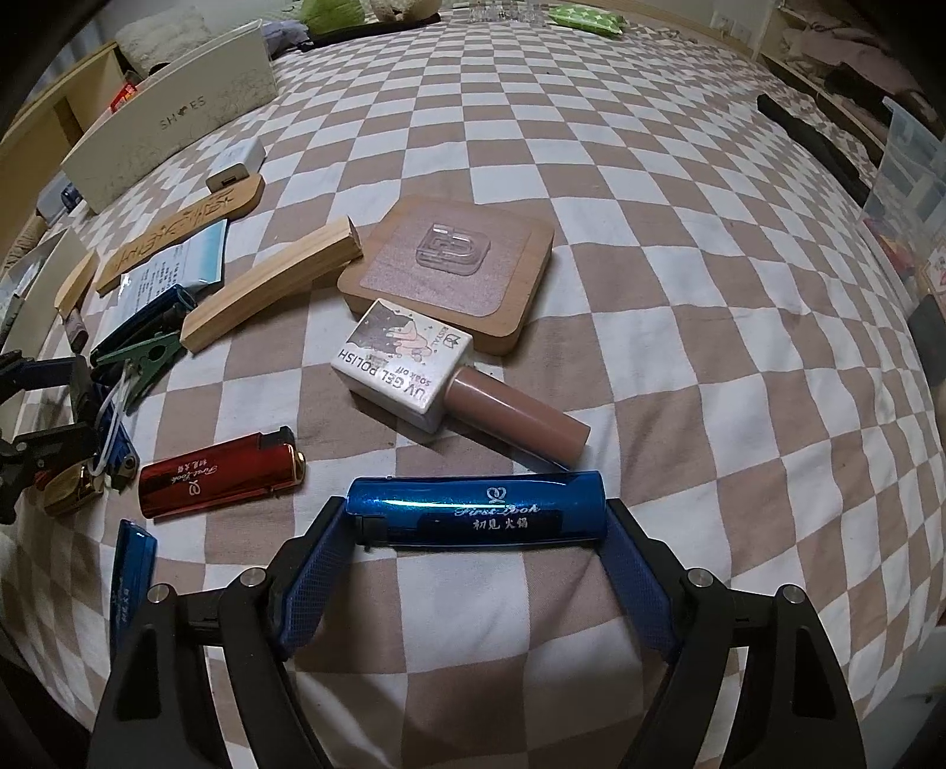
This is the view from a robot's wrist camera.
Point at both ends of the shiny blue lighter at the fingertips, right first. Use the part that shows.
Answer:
(605, 504) and (346, 513)
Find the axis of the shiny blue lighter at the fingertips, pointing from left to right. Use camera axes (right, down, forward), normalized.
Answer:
[1.00, -0.04, -0.01]
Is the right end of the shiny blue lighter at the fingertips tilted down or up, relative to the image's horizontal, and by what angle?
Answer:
2° up
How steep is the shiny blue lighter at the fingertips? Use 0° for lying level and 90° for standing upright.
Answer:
1°
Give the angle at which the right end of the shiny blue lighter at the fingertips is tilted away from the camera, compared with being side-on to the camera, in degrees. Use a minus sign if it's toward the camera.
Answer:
-1
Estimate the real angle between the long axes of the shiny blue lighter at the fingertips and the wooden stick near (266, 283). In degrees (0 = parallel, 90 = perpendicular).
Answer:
21°
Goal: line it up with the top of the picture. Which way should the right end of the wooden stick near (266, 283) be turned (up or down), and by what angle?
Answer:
Turn it 32° down
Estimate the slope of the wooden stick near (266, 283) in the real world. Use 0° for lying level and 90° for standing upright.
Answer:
9°
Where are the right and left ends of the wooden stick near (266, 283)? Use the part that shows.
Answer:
(357, 232) and (182, 343)
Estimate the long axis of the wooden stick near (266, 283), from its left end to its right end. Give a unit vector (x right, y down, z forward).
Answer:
[0.92, -0.39, 0.00]
